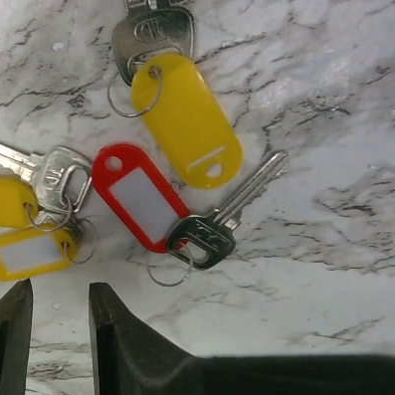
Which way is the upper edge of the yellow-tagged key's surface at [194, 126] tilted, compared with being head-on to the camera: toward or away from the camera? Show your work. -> Normal (right, down, forward): [0.08, 0.46, -0.88]
Result: Toward.
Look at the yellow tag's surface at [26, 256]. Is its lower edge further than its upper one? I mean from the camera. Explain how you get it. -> Normal (right, down, forward): [0.02, 0.46, -0.89]
Result: Yes.
